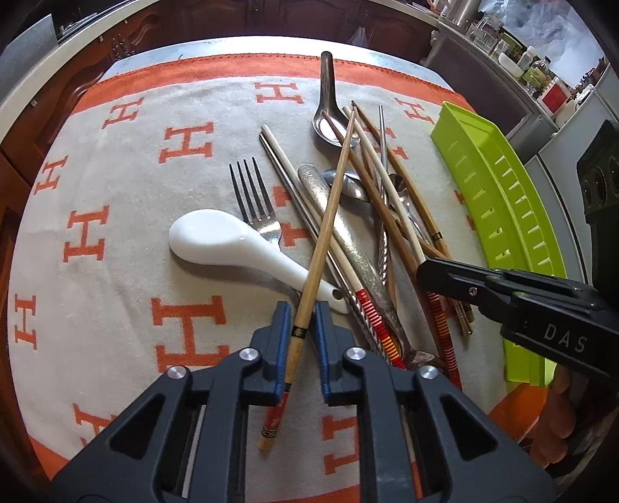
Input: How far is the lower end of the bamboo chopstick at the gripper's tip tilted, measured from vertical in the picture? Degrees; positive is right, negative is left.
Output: -14
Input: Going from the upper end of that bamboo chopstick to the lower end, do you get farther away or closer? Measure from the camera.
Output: closer
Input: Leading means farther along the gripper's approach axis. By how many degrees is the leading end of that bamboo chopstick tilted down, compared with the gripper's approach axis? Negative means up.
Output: -53
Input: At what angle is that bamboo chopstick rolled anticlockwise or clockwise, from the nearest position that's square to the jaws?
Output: 18° clockwise
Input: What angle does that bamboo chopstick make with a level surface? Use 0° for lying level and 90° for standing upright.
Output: 3°
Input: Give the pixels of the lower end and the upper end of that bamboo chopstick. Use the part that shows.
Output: (276, 417) and (353, 112)
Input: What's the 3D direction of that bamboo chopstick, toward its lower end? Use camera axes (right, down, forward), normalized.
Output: (-0.24, 0.91, -0.34)
